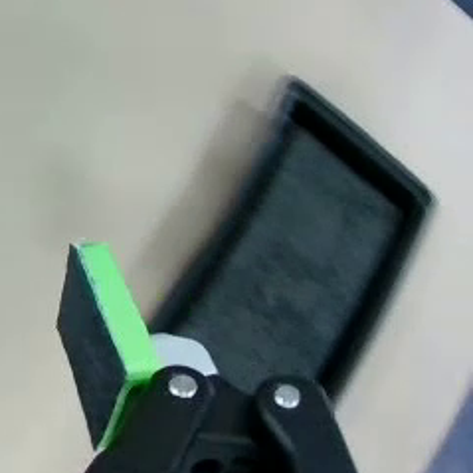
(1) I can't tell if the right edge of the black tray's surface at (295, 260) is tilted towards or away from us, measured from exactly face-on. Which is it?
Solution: Away.
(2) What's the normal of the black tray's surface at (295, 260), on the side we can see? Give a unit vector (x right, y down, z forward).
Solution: (0.38, -0.08, -0.92)
